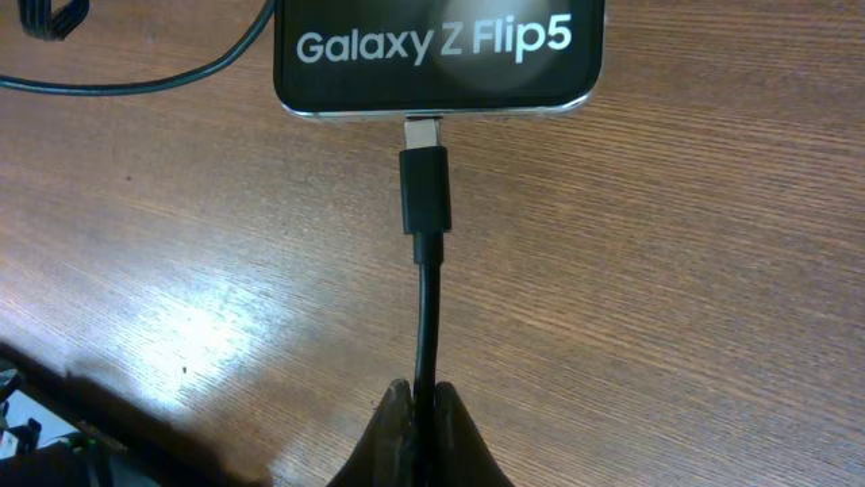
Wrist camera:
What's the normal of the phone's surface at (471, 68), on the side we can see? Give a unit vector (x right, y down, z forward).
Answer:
x=-0.18, y=0.06, z=-0.98
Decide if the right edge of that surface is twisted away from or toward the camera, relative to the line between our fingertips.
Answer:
toward
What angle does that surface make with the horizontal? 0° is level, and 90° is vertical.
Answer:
13 deg
